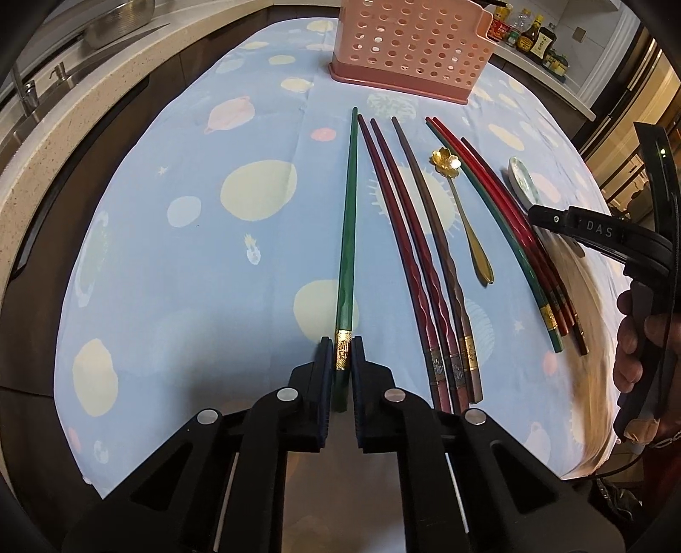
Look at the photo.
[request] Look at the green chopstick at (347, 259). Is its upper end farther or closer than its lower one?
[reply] Farther
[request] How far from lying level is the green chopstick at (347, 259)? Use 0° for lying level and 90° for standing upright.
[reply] 0 degrees
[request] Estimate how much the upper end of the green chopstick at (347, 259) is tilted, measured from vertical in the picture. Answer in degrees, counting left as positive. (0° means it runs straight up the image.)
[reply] -3
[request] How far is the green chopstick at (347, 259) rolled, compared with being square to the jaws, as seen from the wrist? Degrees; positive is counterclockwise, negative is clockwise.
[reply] -4
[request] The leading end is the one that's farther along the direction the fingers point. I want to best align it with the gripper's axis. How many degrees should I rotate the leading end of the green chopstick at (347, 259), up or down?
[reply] Turn it down by 51 degrees
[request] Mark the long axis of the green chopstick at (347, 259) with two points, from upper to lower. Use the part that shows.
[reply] (354, 107) and (339, 412)
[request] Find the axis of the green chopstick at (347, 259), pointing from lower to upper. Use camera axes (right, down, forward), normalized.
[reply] [0.06, -0.91, 0.40]
